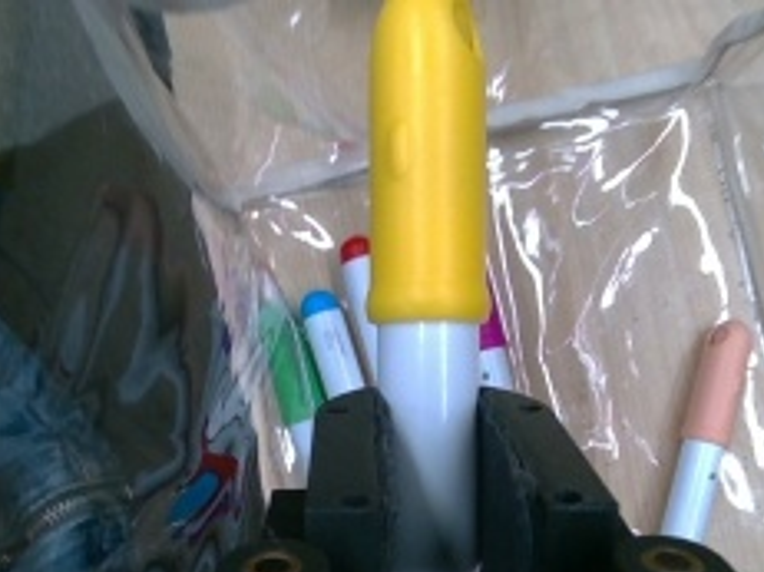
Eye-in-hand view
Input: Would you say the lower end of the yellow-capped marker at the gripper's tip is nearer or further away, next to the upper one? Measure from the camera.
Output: Nearer.
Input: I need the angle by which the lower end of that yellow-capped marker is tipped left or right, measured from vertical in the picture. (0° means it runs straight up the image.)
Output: 1 degree left.
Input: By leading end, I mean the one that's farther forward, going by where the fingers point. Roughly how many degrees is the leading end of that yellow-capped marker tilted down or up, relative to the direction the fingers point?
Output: 71 degrees up.
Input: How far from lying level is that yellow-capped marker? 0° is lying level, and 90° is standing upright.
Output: 3 degrees.
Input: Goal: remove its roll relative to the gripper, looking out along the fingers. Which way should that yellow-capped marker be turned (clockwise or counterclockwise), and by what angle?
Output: 0 degrees.
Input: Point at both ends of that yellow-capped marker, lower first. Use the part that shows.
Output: <430, 323> and <433, 0>
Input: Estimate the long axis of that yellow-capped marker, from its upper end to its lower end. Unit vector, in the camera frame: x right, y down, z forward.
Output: (-0.01, 0.99, -0.17)
